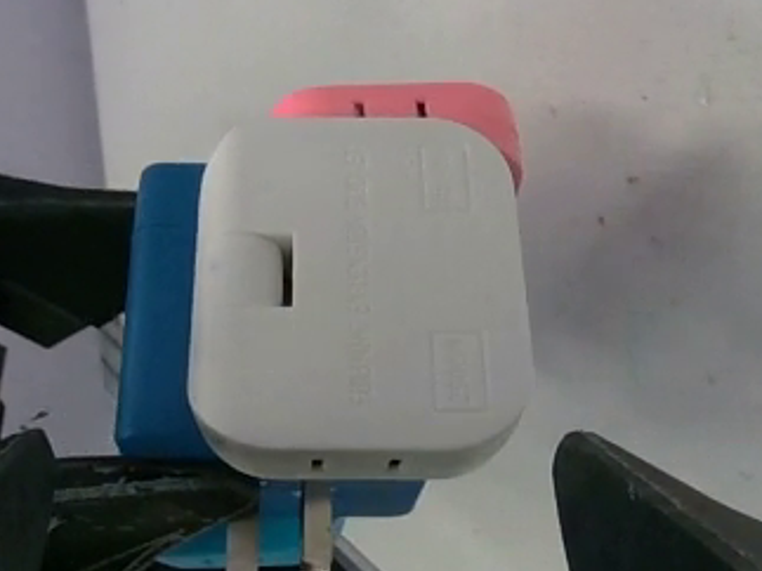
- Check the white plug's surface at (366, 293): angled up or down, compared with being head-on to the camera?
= up
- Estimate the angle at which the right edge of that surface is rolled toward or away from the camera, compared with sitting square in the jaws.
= 1° toward the camera
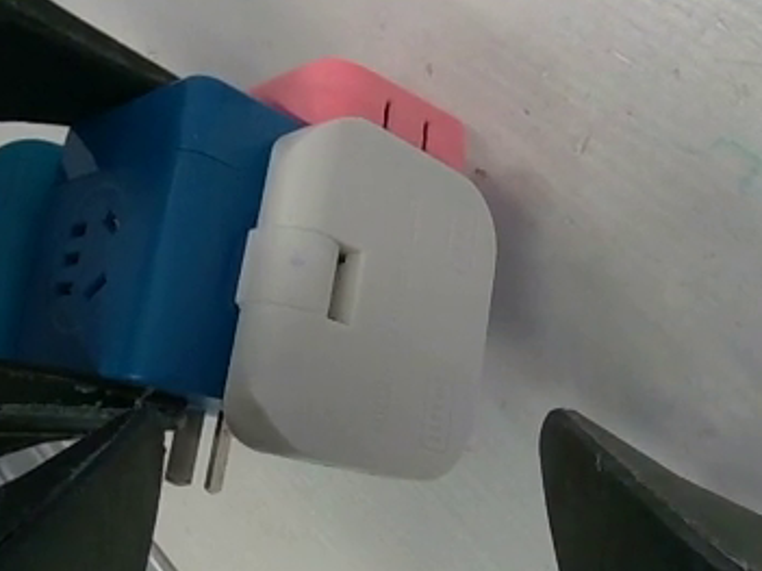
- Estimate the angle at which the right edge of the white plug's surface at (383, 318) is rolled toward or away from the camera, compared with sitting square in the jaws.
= 40° away from the camera
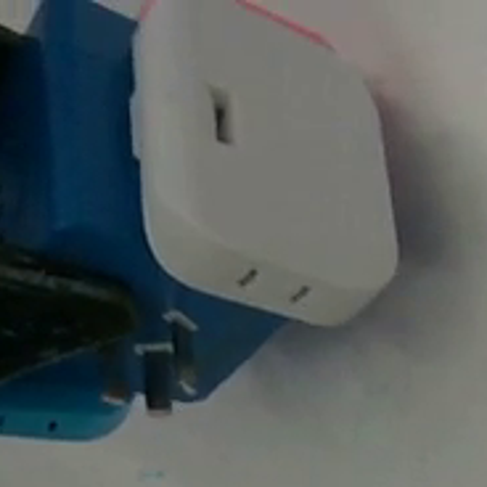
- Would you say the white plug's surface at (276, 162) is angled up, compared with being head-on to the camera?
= yes
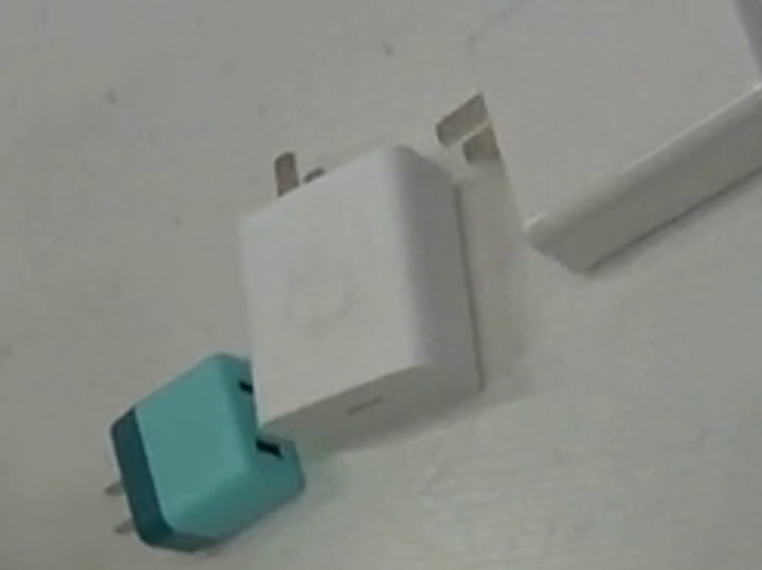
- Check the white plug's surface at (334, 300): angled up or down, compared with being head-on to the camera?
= up
